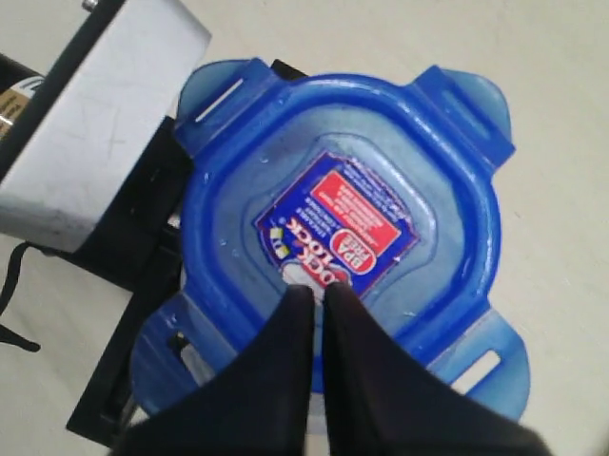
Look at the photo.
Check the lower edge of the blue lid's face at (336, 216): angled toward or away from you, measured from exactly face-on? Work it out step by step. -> Normal (right, down, forward): x=-0.02, y=-0.14, z=-0.99
Result: Toward
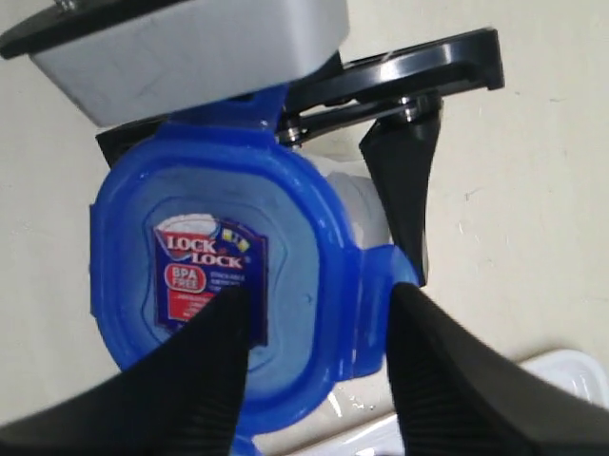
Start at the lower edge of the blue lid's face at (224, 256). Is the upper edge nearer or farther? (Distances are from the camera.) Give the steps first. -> Normal (right, down, forward): x=-0.23, y=0.24, z=-0.94
Result: Nearer
